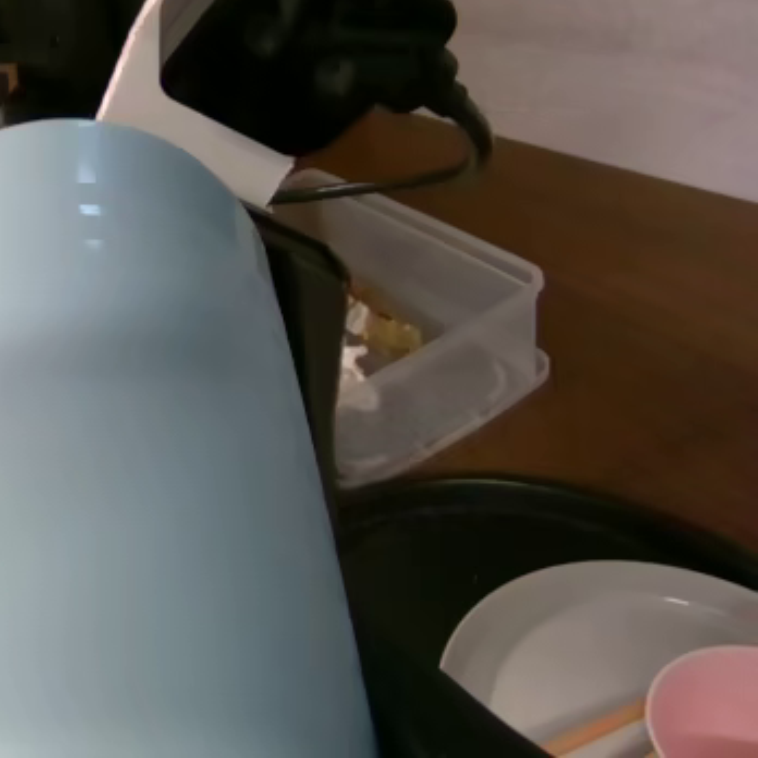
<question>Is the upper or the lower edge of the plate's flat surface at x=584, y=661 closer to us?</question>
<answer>the lower edge</answer>
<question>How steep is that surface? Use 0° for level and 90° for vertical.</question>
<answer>3°</answer>
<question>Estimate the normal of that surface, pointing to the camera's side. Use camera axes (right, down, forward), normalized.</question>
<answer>[-0.20, -0.70, -0.69]</answer>
